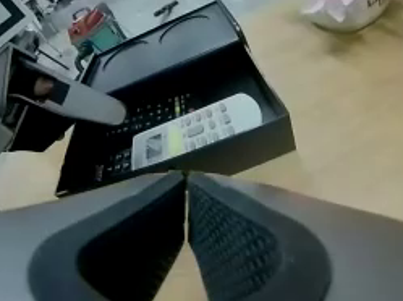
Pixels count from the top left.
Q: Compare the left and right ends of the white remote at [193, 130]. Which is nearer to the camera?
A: the right end
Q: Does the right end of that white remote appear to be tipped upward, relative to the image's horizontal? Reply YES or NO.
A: YES
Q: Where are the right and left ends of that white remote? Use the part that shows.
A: [258, 103] and [127, 154]
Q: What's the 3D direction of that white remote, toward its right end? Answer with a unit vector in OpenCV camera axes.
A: (0.92, -0.34, -0.20)
